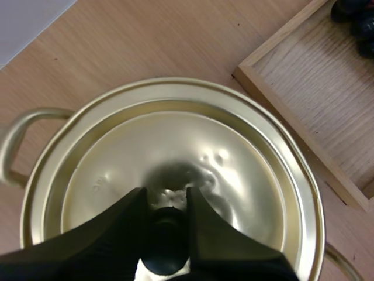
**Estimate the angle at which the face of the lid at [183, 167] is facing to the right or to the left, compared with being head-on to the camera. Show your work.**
Normal (right, down, forward): [-0.03, 0.03, -1.00]
Result: 3 degrees left.

